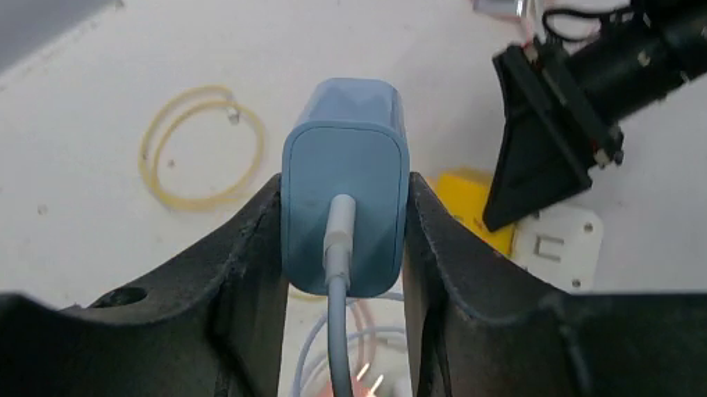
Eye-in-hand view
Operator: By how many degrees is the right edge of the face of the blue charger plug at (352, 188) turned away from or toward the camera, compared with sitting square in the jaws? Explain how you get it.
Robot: Normal (right, down, forward): x=-0.09, y=0.34, z=-0.94
Line between the fingertips: x=1.00, y=0.01, z=-0.03
Result: 3 deg toward the camera
